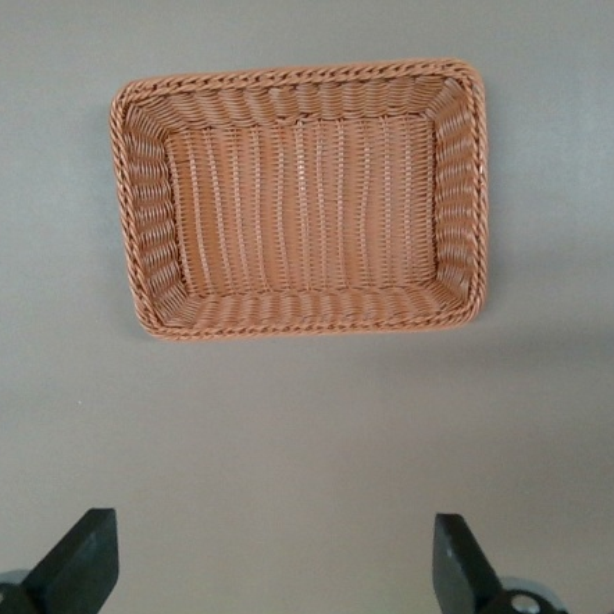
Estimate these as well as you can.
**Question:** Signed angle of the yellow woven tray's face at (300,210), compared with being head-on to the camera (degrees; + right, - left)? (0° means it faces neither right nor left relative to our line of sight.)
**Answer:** -3

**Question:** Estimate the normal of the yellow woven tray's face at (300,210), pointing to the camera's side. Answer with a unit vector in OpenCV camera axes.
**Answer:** x=-0.03, y=0.17, z=-0.98

